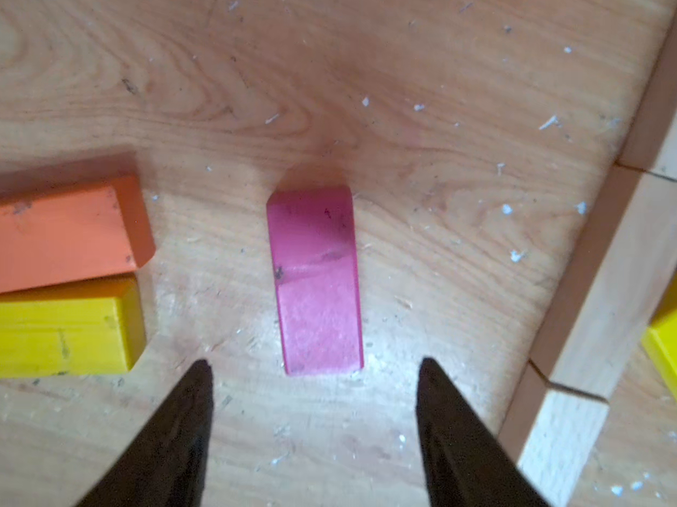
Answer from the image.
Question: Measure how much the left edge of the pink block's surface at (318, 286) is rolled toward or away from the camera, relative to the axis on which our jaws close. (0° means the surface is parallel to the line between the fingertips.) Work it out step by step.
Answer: Normal (right, down, forward): (0.05, 0.38, -0.92)
Line between the fingertips: (1.00, -0.01, 0.07)
Result: Away from the camera by 1°

